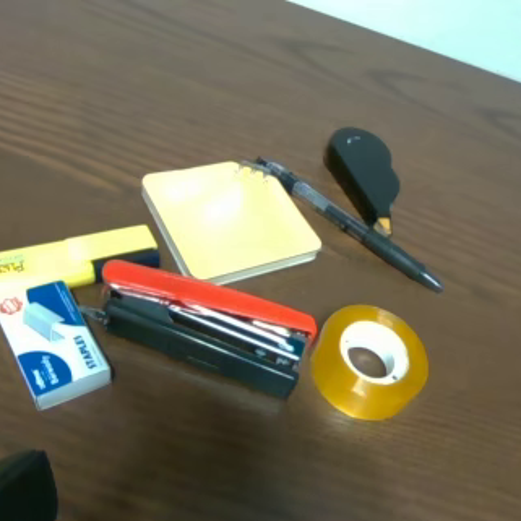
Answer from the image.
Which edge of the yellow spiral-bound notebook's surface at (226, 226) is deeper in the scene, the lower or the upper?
Upper
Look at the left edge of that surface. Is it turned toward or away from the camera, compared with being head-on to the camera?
Toward
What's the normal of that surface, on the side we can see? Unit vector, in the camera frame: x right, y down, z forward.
x=0.21, y=-0.63, z=-0.75
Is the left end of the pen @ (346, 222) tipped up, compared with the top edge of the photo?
Yes
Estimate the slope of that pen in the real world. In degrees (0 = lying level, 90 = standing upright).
0 degrees
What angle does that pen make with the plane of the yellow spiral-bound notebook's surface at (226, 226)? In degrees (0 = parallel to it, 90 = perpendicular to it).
1 degree
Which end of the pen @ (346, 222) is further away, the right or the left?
Left
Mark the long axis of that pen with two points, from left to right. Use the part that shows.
(251, 154) and (441, 290)
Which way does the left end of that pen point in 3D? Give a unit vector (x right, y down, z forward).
x=-0.75, y=-0.58, z=0.31
